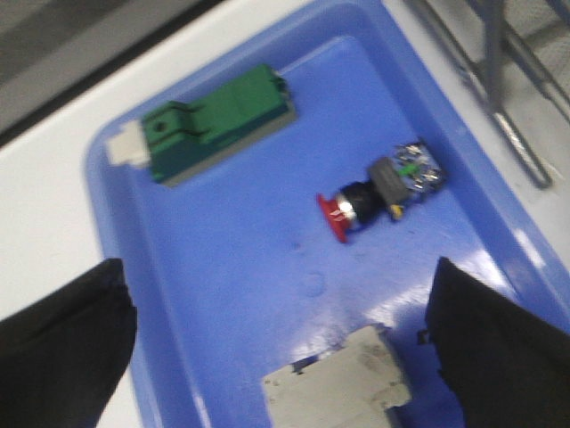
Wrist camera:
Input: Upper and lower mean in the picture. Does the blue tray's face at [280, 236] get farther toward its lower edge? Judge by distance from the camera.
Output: no
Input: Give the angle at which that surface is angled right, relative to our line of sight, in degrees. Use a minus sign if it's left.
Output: -18
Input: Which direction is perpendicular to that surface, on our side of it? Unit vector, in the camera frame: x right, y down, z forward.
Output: [-0.30, -0.24, -0.92]
